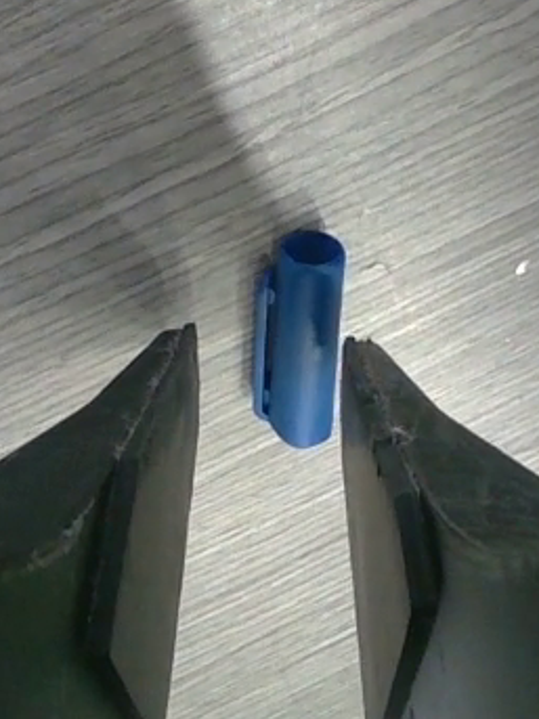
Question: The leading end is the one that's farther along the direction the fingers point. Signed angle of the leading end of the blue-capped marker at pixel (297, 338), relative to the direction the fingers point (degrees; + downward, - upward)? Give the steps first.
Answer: Ends: upper (298, 231); lower (296, 447)
Axis, lower to upper (right, down, forward): (-0.01, -0.77, -0.63)
Fingers: (0.01, -0.84, 0.54)
Result: -72

